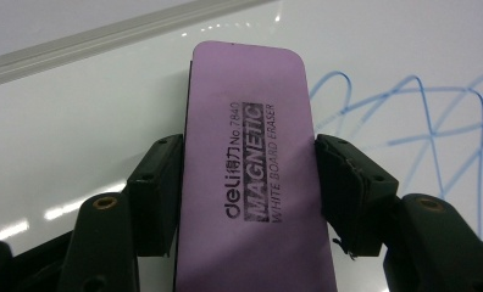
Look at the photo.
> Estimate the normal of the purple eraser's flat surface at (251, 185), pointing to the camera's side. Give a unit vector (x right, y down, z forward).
[0.18, -0.39, -0.90]
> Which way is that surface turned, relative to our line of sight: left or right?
right
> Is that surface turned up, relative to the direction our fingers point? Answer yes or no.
yes
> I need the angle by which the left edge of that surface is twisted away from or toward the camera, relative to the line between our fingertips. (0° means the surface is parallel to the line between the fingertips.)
toward by 7°
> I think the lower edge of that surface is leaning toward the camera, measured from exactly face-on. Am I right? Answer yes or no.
yes
